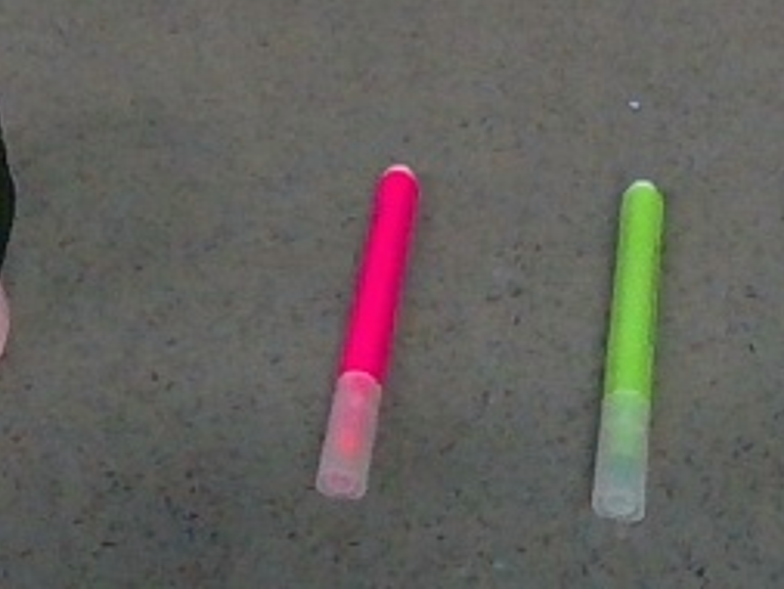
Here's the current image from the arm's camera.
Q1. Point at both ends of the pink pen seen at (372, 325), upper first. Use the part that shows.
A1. (403, 165) and (339, 498)

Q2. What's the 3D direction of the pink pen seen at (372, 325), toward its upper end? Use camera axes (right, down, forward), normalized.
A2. x=0.15, y=-0.78, z=0.61

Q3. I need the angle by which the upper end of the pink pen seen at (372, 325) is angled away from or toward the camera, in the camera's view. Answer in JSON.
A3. {"direction": "away", "degrees": 37}

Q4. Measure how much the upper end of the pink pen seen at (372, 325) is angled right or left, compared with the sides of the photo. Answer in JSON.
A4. {"direction": "right", "degrees": 11}

